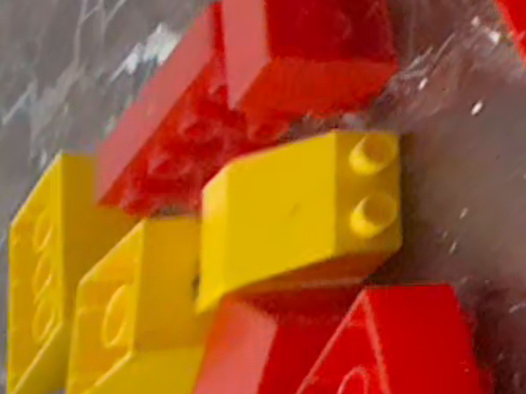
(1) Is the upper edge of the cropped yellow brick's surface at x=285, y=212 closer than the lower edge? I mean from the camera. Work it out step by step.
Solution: Normal (right, down, forward): [-0.39, -0.33, -0.86]
Result: No.
